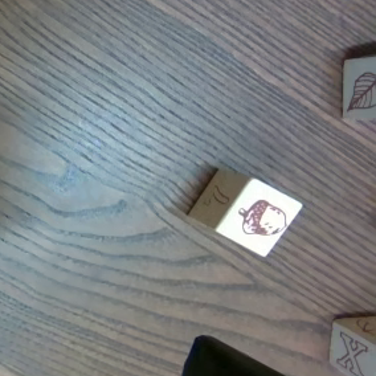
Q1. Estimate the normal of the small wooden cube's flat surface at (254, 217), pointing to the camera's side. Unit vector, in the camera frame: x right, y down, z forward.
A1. x=0.43, y=0.20, z=-0.88

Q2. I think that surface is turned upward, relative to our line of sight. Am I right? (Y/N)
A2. N

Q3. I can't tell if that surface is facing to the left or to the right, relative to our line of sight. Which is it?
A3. right

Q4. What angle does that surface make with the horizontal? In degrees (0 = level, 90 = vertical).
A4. 2°

